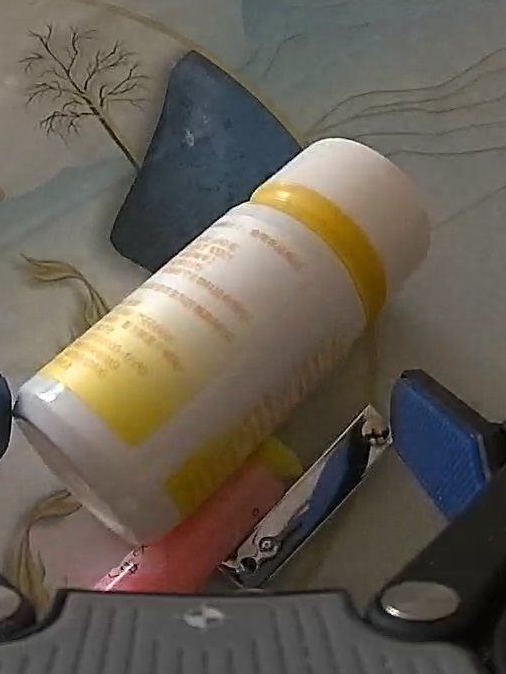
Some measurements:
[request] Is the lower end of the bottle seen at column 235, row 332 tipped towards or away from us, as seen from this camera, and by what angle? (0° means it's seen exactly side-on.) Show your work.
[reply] Ends: lower column 73, row 496; upper column 392, row 163
Axis, upper to lower (right, down, forward): x=-0.62, y=0.67, z=-0.41
Result: 26° towards us.
